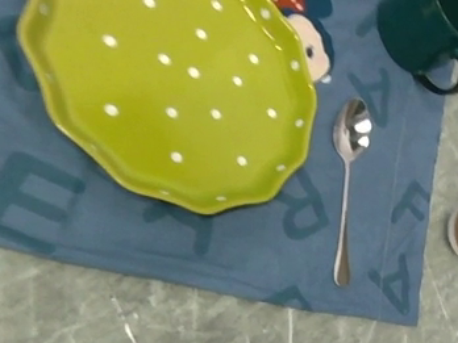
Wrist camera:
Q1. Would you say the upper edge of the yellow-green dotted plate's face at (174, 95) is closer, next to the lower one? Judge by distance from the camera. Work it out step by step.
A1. Normal (right, down, forward): x=0.36, y=-0.24, z=-0.90
Result: nope

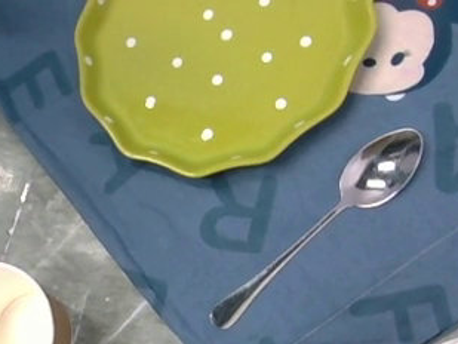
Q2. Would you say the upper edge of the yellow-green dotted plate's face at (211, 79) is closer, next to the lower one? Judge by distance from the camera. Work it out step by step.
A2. Normal (right, down, forward): x=-0.04, y=-0.28, z=-0.96
Result: nope

